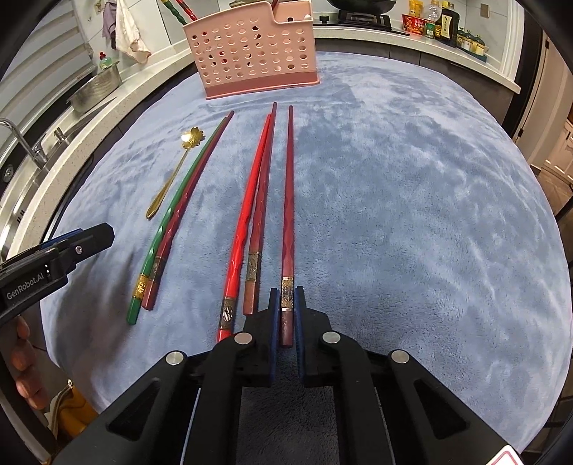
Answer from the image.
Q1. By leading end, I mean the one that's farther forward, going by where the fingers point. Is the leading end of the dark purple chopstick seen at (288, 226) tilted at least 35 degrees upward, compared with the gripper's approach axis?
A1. Yes

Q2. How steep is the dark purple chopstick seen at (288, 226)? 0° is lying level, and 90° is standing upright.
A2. 0 degrees

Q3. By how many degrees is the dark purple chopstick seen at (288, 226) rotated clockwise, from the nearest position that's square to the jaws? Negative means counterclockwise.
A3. 1

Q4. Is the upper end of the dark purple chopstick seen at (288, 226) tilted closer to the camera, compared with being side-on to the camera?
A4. No

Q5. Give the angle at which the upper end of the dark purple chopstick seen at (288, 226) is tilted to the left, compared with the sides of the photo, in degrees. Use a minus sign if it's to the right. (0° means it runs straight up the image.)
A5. -1

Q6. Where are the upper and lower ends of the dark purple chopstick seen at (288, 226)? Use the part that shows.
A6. (291, 105) and (286, 347)

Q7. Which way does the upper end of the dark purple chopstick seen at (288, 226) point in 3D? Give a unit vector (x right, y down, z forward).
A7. (0.02, -0.86, 0.52)

